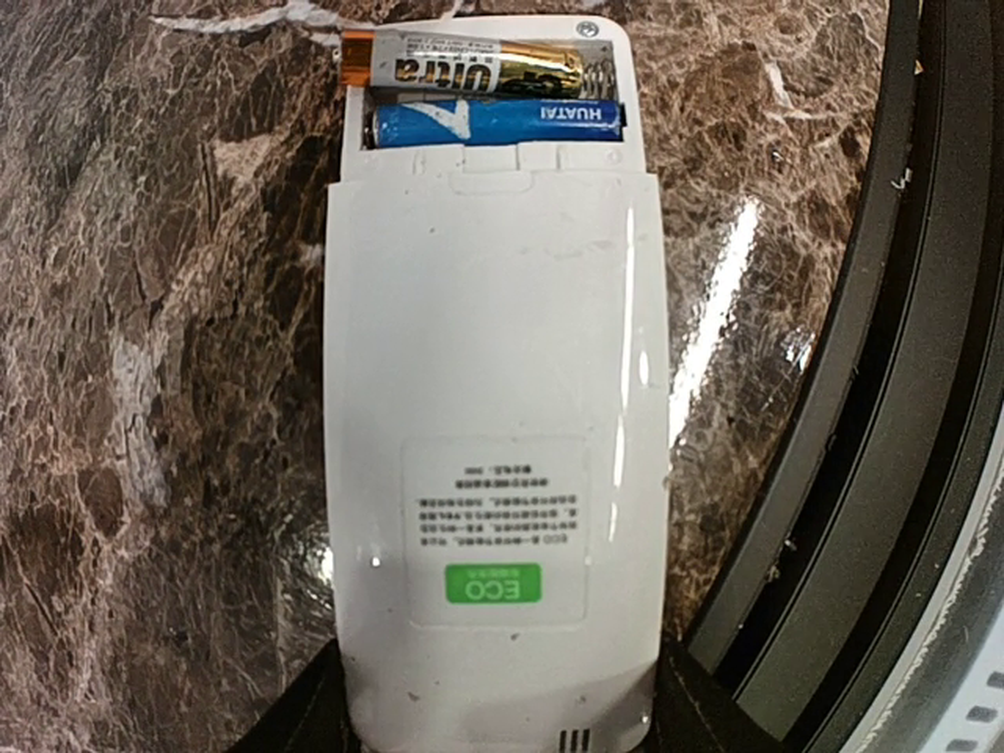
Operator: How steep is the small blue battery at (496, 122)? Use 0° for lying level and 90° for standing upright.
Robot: 0°
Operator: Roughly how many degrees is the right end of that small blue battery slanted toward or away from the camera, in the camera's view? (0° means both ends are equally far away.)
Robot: 2° toward
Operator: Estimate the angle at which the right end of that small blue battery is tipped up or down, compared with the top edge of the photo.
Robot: 2° up
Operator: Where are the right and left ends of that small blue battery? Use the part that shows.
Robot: (622, 121) and (371, 131)
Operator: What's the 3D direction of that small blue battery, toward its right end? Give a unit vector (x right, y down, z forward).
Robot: x=1.00, y=-0.02, z=-0.03
